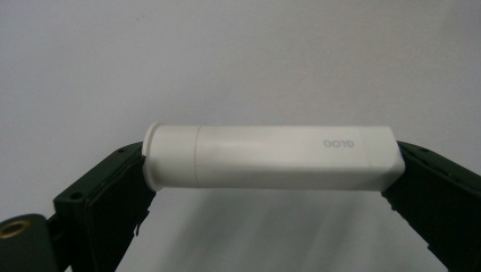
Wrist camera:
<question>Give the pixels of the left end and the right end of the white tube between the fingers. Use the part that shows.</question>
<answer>142,157 and 403,161</answer>
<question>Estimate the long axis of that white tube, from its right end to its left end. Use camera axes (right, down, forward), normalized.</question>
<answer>(-1.00, -0.01, 0.04)</answer>
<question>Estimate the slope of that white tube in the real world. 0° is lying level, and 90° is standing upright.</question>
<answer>3°</answer>
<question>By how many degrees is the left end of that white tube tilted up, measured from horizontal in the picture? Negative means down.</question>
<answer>1</answer>
